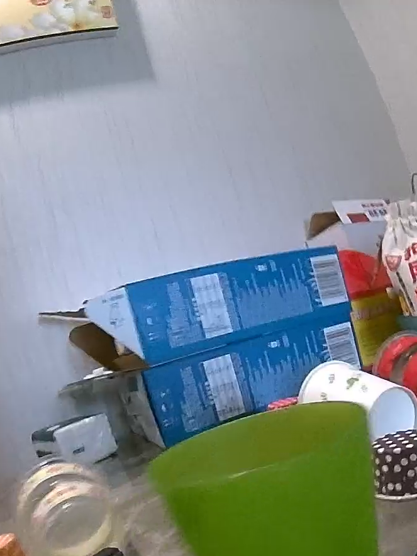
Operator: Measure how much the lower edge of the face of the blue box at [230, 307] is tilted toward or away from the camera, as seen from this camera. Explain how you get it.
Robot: Normal (right, down, forward): (0.36, -0.21, -0.91)
Result: 9 degrees toward
